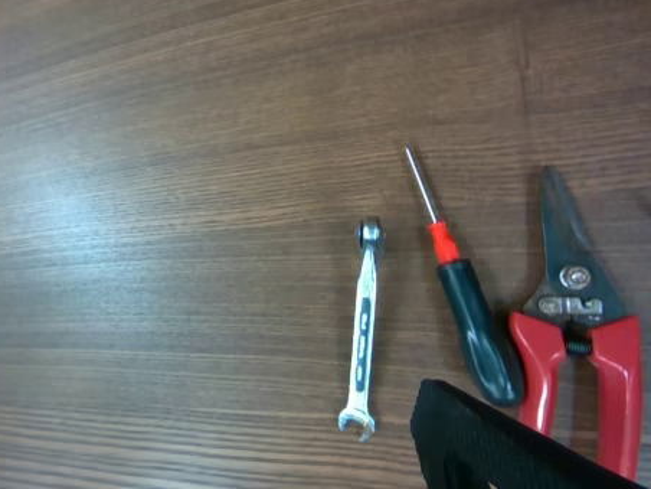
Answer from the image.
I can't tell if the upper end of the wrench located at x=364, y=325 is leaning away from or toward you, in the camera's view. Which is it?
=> toward
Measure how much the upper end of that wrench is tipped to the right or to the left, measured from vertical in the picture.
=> 5° right
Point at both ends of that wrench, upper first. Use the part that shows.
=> x=373, y=218 and x=354, y=439
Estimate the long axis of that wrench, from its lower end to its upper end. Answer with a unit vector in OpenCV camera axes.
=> [0.07, -0.98, -0.20]
